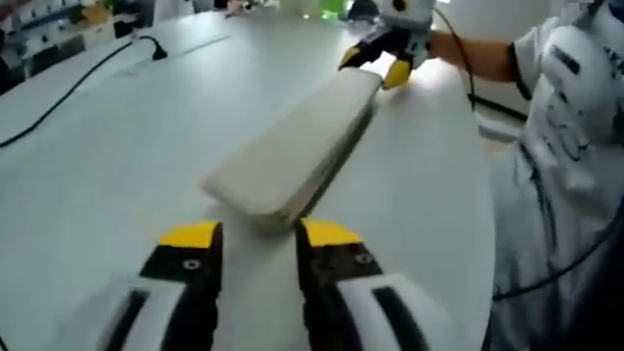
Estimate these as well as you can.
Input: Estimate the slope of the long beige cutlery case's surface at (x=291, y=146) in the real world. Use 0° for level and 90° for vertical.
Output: 1 degree
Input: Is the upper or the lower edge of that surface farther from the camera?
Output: The upper edge
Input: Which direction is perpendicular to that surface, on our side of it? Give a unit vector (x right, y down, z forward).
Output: (0.08, -0.69, -0.72)
